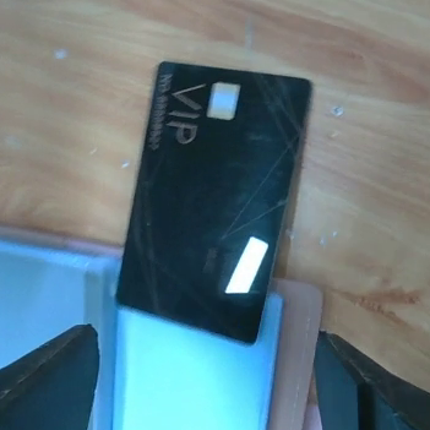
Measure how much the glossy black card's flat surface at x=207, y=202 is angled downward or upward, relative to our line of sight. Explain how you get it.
Normal (right, down, forward): [-0.36, -0.03, -0.93]
Result: upward by 3 degrees
